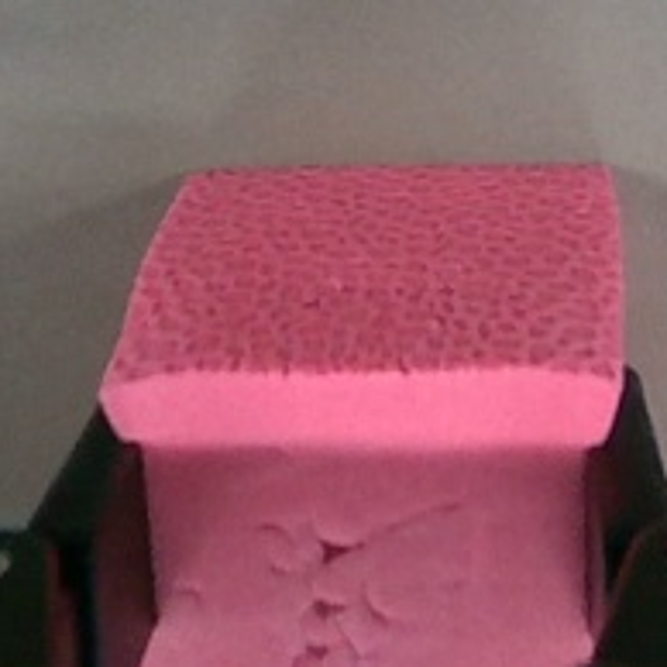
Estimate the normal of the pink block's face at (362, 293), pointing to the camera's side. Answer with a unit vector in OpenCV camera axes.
(-0.04, -0.87, -0.48)
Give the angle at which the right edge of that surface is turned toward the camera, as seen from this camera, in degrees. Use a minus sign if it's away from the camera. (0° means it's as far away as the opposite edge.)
4
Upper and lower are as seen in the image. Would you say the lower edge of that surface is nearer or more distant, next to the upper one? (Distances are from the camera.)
Nearer.
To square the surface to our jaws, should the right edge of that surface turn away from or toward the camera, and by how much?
0 degrees.
